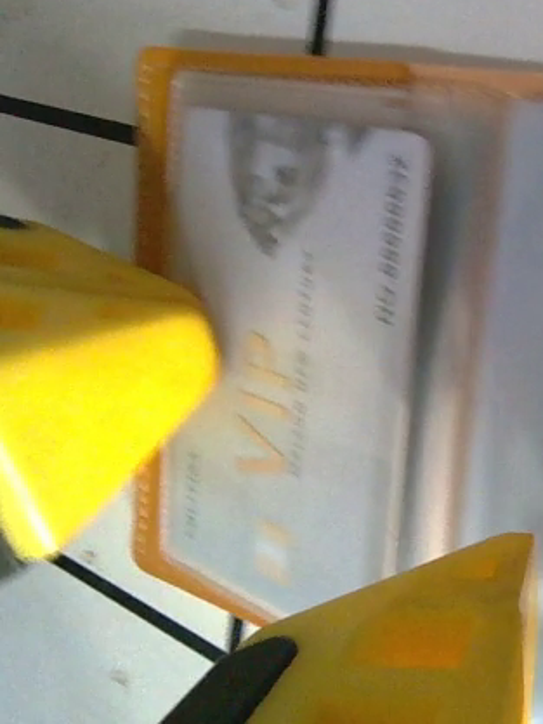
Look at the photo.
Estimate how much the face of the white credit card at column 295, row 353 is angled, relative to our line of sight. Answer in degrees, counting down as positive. 12
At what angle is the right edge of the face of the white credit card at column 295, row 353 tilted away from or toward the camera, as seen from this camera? toward the camera by 47°
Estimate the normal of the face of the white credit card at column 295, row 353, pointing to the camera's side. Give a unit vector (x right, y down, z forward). x=-0.74, y=0.15, z=-0.65
